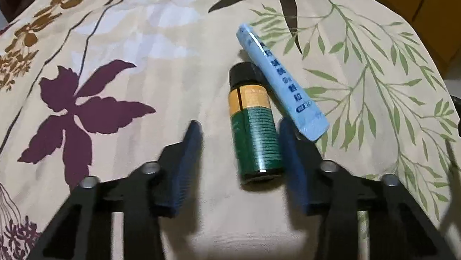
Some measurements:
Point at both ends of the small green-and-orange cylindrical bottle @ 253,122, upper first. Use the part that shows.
242,62 and 263,182
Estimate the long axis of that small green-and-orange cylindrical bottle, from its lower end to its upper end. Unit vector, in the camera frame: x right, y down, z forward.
x=-0.10, y=-0.90, z=0.42
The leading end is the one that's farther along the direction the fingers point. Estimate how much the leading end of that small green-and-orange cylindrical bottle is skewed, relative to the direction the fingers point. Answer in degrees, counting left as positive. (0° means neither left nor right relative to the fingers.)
8
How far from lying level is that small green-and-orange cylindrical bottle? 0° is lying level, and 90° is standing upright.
2 degrees
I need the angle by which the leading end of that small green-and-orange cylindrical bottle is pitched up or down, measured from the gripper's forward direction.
up by 34 degrees
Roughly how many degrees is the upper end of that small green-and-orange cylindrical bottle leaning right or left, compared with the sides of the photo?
left by 10 degrees
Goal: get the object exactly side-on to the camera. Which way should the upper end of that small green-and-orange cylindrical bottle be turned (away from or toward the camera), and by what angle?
turn it toward the camera by 29 degrees
